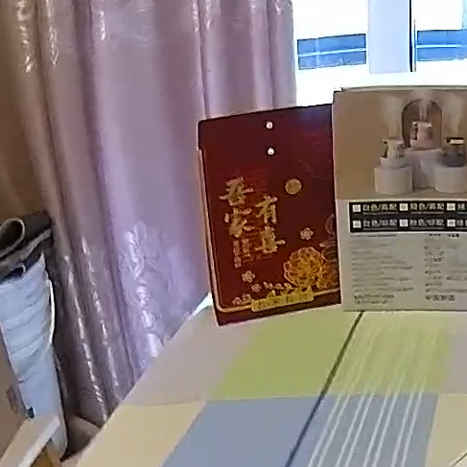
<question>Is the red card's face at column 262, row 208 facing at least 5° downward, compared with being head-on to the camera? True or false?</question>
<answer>true</answer>
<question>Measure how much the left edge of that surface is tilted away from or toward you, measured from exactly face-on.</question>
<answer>6° toward</answer>
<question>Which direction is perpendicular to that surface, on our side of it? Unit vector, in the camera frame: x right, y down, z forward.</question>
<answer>[0.07, 0.25, -0.96]</answer>
